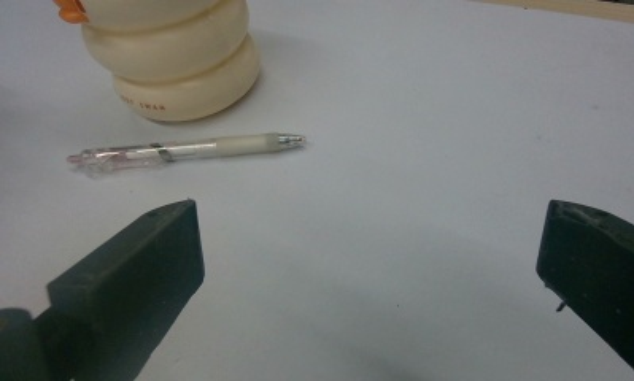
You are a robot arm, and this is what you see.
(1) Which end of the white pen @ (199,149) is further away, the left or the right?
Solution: the left end
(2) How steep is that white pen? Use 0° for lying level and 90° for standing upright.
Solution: 1°
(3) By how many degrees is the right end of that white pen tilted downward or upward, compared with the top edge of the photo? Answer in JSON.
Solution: {"direction": "up", "degrees": 6}
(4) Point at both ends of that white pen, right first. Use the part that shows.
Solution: (305,139) and (67,162)
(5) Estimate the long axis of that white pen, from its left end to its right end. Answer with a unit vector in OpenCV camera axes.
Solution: [0.99, -0.09, -0.09]
